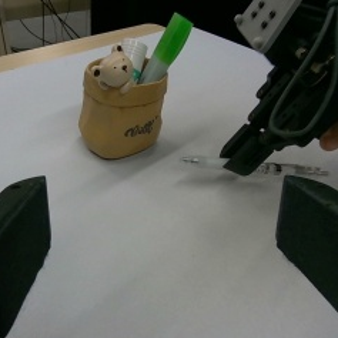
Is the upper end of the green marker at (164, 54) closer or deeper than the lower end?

Closer.

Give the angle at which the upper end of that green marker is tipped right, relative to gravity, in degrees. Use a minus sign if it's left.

25

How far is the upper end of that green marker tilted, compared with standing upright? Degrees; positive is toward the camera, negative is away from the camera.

-10

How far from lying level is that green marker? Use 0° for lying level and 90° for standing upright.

64 degrees.

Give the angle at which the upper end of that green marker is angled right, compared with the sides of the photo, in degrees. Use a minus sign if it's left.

32

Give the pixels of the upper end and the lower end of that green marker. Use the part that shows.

(186, 19) and (144, 87)

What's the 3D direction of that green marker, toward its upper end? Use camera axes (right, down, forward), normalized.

[0.55, -0.71, -0.43]

